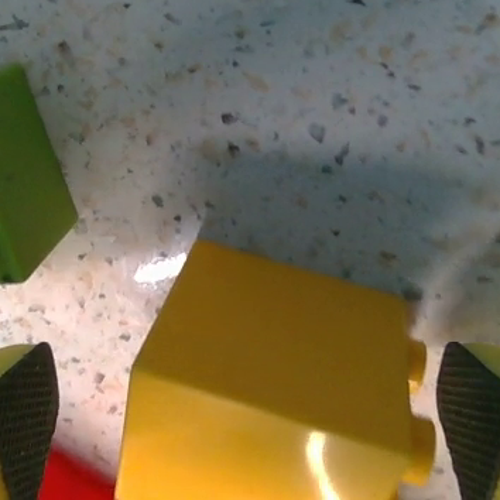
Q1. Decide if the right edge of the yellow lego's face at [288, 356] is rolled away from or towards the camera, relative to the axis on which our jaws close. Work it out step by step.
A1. Normal (right, down, forward): (0.18, -0.76, -0.63)
Line between the fingertips: (1.00, -0.01, 0.01)
Result: Away from the camera.

